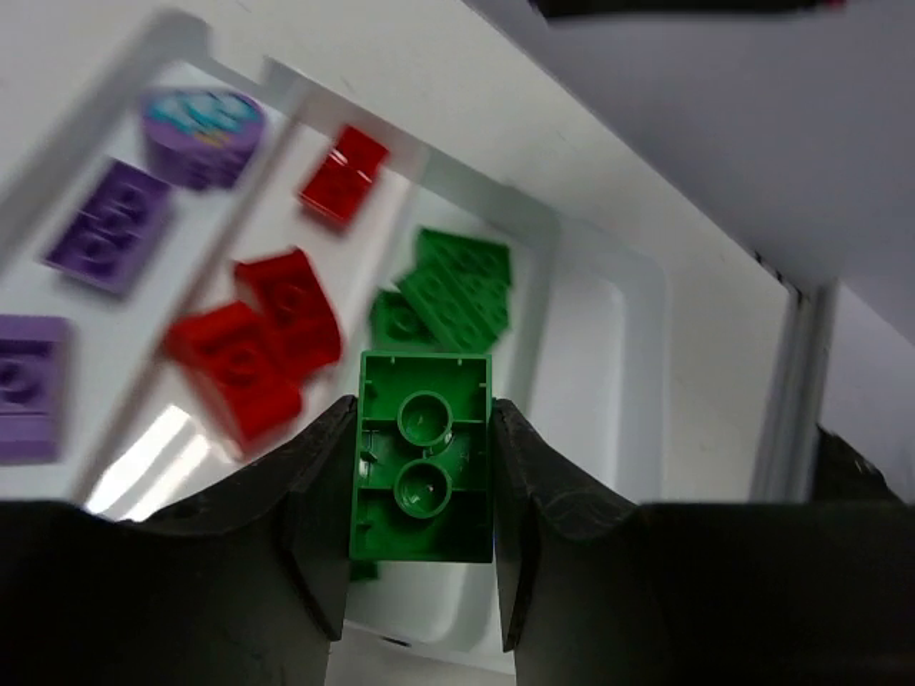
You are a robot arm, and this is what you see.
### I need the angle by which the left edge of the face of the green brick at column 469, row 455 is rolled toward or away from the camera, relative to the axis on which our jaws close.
5° toward

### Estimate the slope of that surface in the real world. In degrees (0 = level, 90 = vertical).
22°

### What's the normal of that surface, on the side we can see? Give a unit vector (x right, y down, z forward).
[0.09, -0.29, -0.95]

